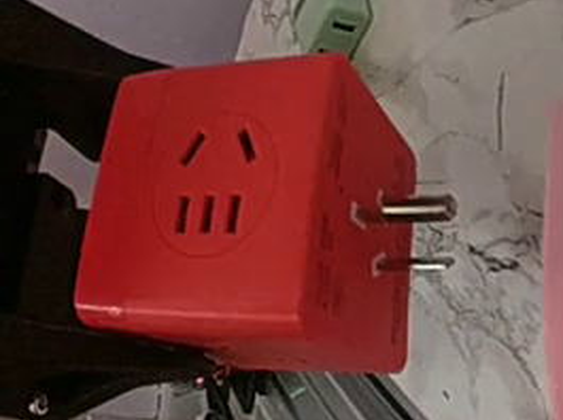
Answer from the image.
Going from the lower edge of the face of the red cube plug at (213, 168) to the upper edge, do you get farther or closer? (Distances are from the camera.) Farther.
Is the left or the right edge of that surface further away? Left.
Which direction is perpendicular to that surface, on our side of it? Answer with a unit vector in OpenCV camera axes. [-0.46, -0.33, -0.83]
